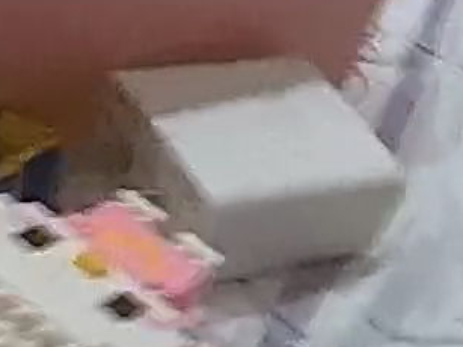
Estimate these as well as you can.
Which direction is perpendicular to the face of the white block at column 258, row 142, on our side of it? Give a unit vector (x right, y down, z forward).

x=0.34, y=-0.73, z=-0.60

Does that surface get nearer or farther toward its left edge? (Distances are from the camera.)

Nearer.

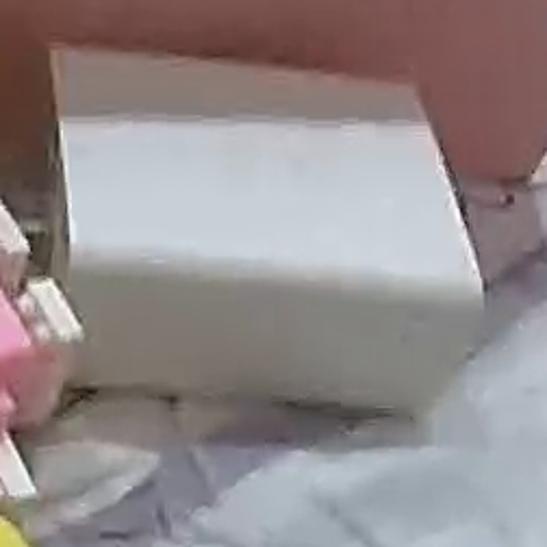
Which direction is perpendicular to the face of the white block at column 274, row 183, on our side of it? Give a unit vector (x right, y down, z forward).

x=0.27, y=-0.66, z=-0.70

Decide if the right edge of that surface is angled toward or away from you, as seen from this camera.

Away.

